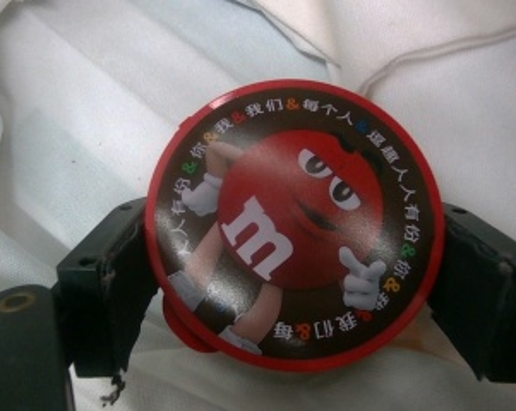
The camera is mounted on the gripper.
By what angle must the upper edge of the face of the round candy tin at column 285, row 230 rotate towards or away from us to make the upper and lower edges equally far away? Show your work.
Normal (right, down, forward): x=0.01, y=-0.20, z=-0.98
Result: turn it towards us by 8 degrees
